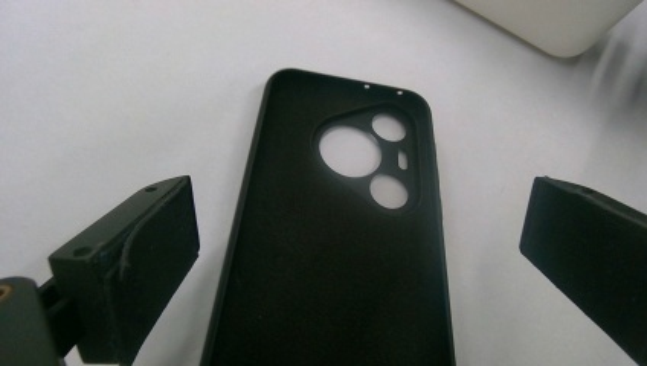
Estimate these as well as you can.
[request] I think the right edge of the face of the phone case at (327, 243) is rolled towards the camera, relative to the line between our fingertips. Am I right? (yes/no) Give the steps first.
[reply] Normal (right, down, forward): [0.17, -0.49, -0.85]
Line between the fingertips: [1.00, 0.00, 0.00]
Result: No
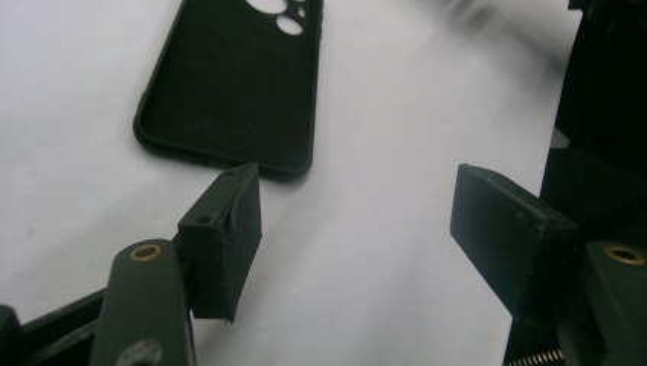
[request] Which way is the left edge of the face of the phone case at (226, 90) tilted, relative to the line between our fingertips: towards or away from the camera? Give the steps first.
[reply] Normal (right, down, forward): [0.33, -0.45, -0.83]
Line between the fingertips: [1.00, 0.00, 0.00]
Result: Towards
